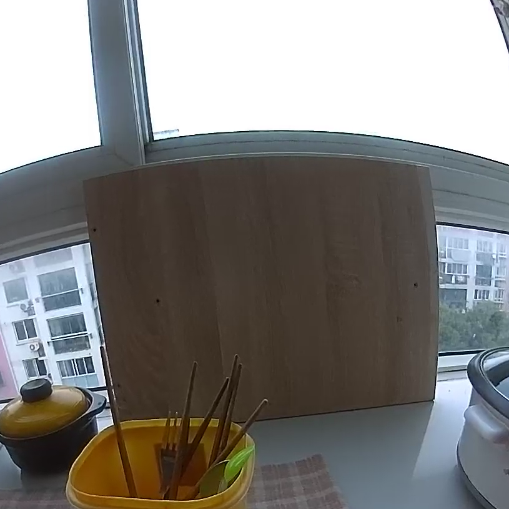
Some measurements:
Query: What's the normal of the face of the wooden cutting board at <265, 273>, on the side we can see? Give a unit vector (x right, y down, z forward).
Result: [0.14, -0.03, -0.99]
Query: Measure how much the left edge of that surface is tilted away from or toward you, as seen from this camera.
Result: toward me by 10°
